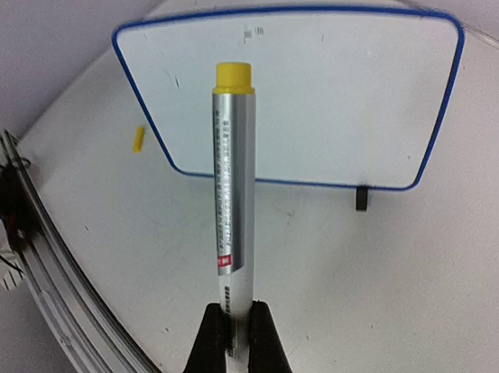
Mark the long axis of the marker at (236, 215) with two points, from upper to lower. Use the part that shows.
(233, 63) and (239, 368)
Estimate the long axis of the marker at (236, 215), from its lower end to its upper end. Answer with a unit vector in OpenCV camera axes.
(-0.01, -0.96, -0.27)
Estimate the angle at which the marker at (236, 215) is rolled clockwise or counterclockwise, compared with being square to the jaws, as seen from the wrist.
0 deg
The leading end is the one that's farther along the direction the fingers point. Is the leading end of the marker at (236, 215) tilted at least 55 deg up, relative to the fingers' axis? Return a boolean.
true
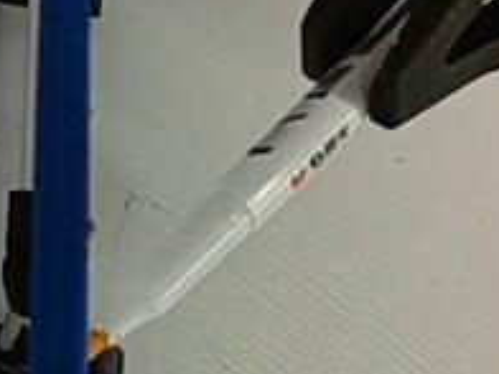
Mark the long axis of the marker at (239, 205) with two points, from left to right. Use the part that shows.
(87, 352) and (386, 55)
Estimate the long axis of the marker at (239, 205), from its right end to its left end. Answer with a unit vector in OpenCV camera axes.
(-0.67, 0.66, -0.35)
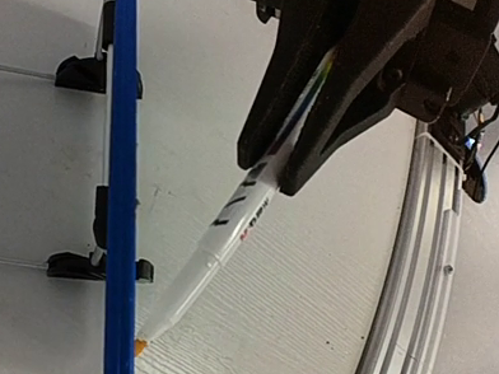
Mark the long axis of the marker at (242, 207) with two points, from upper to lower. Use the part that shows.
(336, 52) and (136, 355)
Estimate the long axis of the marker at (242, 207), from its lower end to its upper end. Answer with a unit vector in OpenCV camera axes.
(0.52, -0.79, 0.32)
